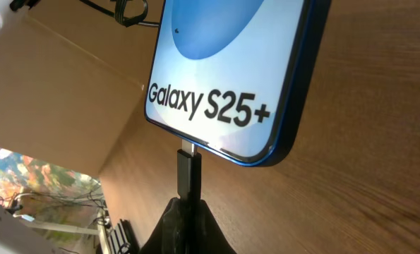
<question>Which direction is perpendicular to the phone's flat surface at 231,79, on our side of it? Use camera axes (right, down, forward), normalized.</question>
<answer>x=-0.72, y=-0.13, z=-0.68</answer>
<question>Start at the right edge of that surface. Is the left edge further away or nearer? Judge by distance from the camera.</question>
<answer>further away</answer>
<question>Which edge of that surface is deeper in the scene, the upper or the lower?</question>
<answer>upper</answer>
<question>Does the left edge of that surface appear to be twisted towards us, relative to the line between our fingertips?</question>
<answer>no</answer>
